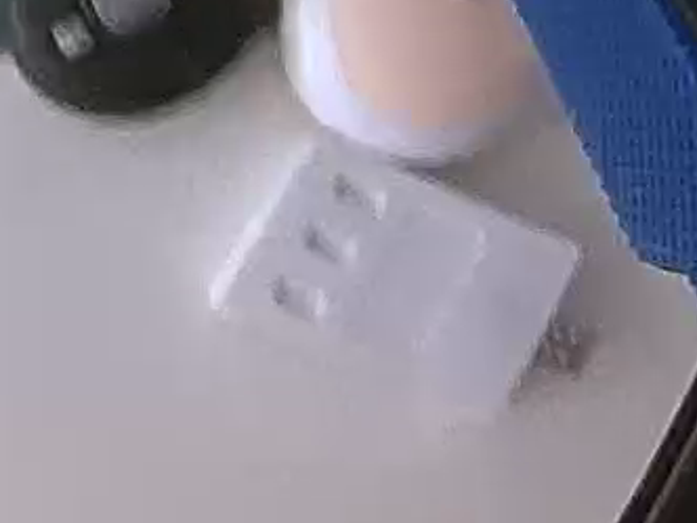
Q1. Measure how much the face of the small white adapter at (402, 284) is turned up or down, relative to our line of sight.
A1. down by 4 degrees

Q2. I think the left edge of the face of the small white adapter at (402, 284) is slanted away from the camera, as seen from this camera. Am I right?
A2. no

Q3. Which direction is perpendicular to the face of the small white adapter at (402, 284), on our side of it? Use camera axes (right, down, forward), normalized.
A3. x=0.22, y=0.05, z=-0.97

